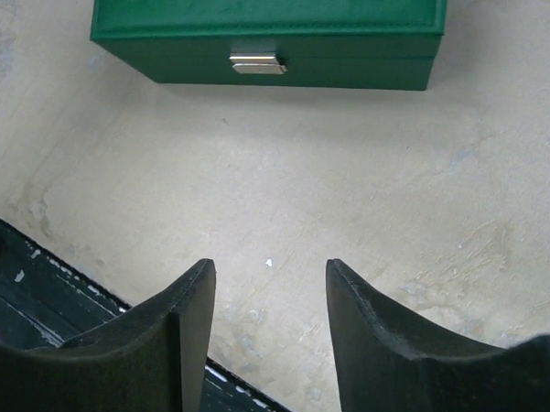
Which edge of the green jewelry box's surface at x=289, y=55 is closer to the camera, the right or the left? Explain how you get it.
Normal (right, down, forward): (-0.12, 0.99, -0.09)
Result: the right edge

